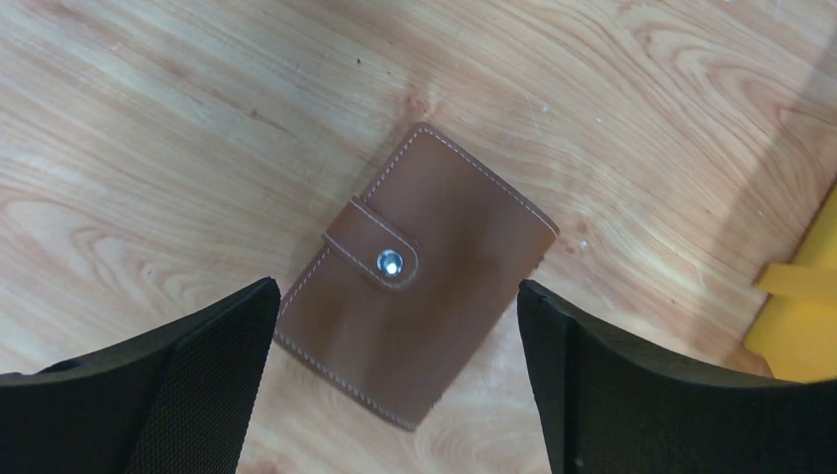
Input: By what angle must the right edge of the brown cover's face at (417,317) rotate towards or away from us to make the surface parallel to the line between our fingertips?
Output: turn it 6 deg towards us
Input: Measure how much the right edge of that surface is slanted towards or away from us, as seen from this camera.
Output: 7 deg away from us
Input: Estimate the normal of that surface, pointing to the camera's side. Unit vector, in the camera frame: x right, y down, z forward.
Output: (0.12, 0.06, -0.99)
